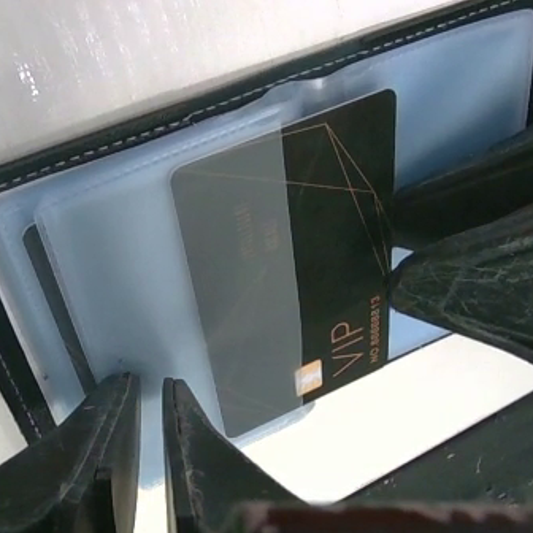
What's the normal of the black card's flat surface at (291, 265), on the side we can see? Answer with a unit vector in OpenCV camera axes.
x=0.49, y=0.46, z=-0.74
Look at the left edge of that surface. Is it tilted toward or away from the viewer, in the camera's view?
toward
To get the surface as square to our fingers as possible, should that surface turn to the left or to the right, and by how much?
turn it 23° left
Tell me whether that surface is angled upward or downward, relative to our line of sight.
down
